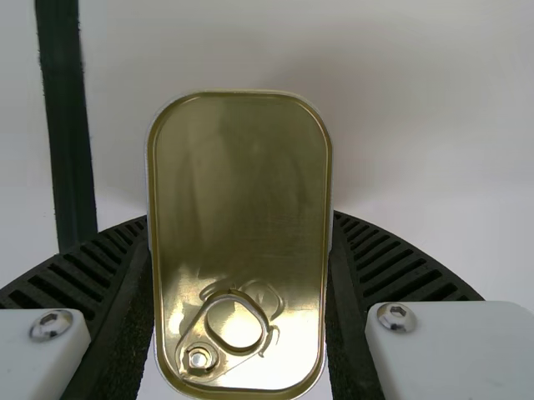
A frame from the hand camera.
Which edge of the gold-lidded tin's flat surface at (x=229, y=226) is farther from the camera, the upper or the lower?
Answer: lower
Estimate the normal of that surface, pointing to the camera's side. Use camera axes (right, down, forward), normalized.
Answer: (0.00, 0.11, -0.99)
